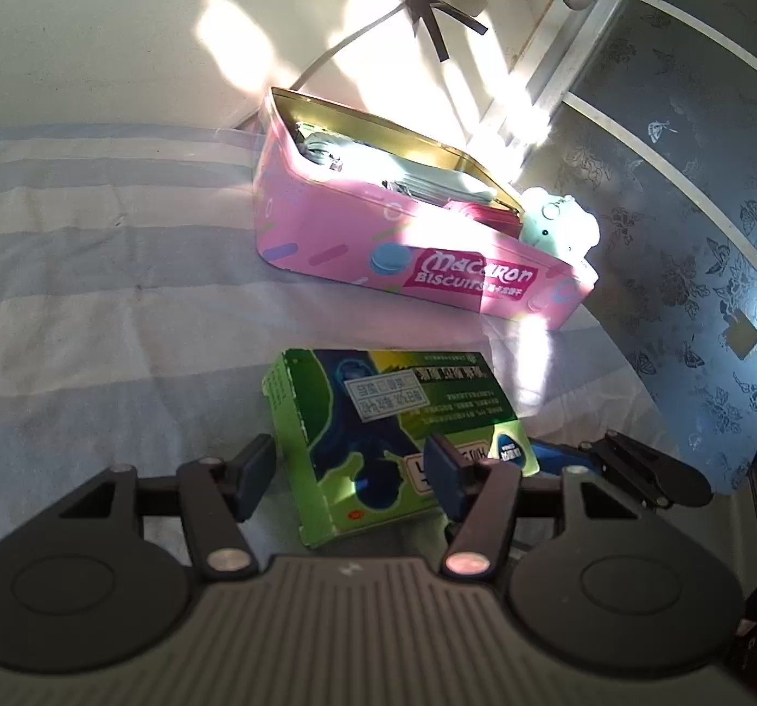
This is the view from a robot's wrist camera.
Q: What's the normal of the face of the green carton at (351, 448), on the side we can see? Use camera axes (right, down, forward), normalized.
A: (0.49, -0.53, -0.69)
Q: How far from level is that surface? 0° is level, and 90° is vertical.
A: 10 degrees.
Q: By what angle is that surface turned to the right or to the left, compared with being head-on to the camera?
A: Right by 29 degrees.
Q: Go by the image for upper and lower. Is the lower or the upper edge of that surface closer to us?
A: Lower.
